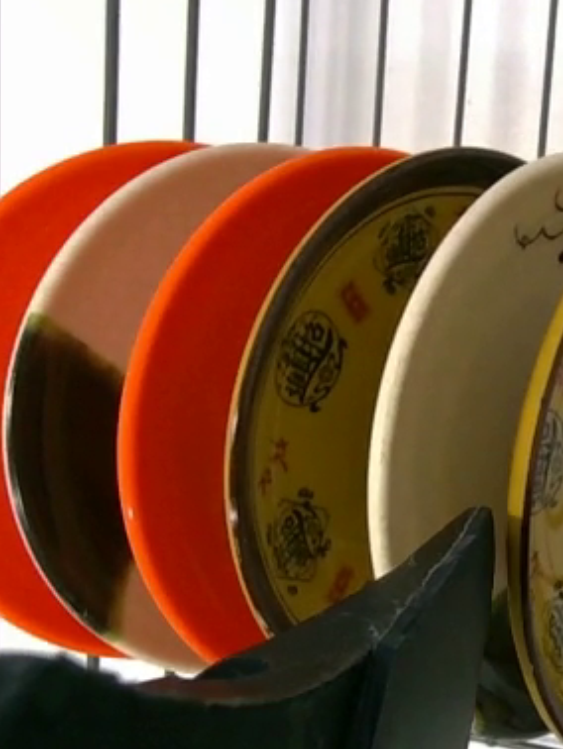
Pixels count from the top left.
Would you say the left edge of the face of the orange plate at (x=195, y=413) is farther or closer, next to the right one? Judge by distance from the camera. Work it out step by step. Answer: Normal (right, down, forward): [0.49, 0.07, -0.87]
Result: Closer.
